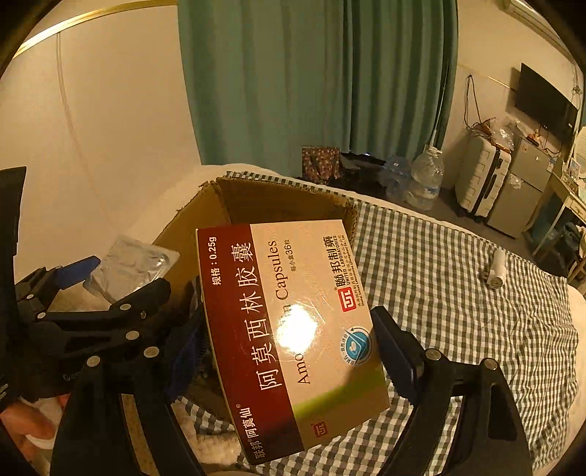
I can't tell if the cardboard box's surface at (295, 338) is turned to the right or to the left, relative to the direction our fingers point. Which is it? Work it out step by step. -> Normal (right, down, forward): (0.28, -0.44, -0.85)
Fingers: (0.00, -0.22, 0.97)
Result: Right.
